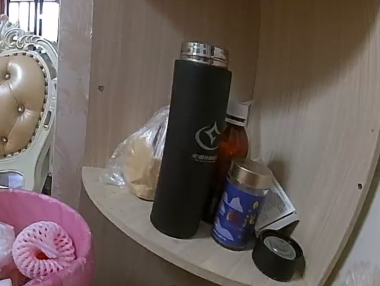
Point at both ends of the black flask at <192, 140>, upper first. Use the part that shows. <203, 43> and <171, 236>
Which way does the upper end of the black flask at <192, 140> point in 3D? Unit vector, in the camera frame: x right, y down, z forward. (0.19, -0.96, -0.21)
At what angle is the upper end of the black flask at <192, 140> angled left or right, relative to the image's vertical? Right by 9 degrees.
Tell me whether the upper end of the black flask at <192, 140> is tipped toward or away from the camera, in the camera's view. Toward.
